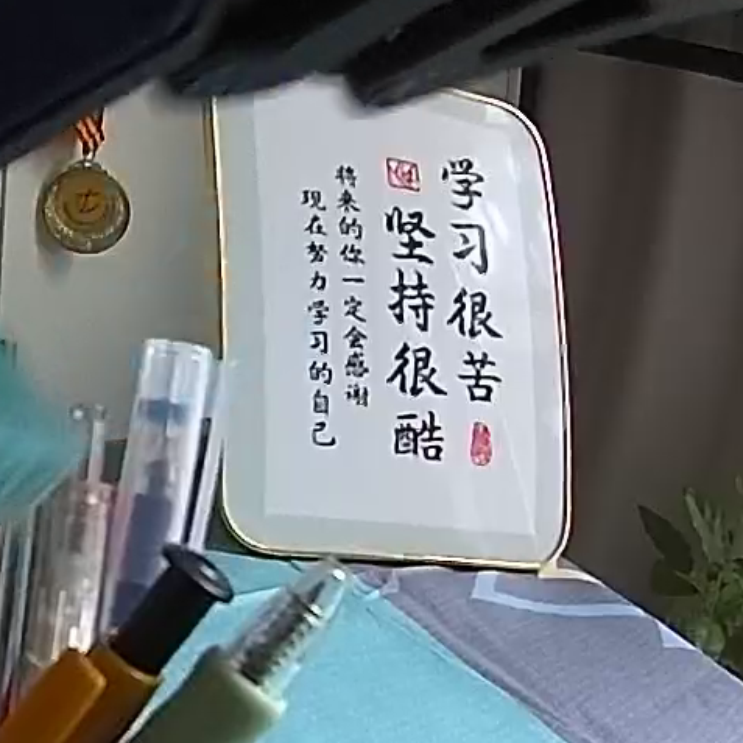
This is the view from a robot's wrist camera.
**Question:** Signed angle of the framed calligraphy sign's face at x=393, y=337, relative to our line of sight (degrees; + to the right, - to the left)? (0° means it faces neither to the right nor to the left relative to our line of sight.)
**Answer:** 30

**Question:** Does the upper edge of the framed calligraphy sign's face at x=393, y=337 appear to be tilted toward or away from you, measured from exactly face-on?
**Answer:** away

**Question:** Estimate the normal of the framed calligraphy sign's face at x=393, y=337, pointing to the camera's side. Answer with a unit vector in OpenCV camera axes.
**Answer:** (0.47, -0.17, -0.87)

